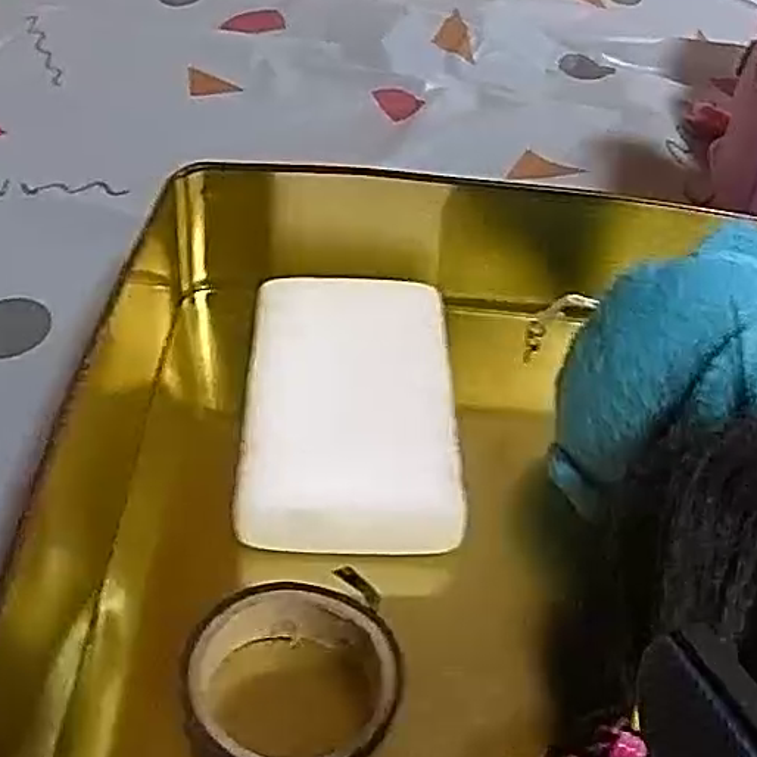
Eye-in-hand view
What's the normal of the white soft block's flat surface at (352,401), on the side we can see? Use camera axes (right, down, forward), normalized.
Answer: x=0.12, y=-0.71, z=-0.70
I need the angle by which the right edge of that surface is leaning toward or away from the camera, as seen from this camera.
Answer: 8° away.
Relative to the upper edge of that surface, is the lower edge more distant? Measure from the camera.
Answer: No.
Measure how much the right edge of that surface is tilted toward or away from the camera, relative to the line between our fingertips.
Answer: 1° away.
